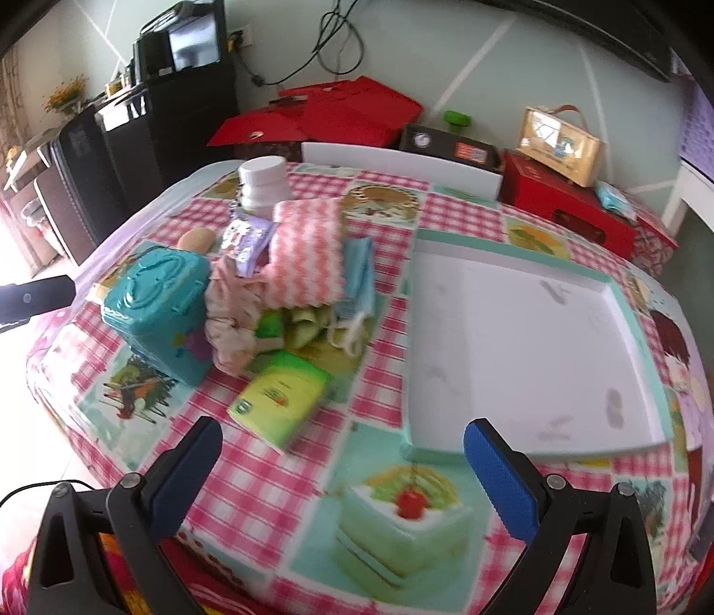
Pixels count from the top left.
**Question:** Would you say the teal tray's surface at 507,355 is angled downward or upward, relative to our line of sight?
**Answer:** up

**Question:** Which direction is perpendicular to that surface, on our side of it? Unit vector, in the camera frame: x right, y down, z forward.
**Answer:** [0.02, -0.68, -0.73]

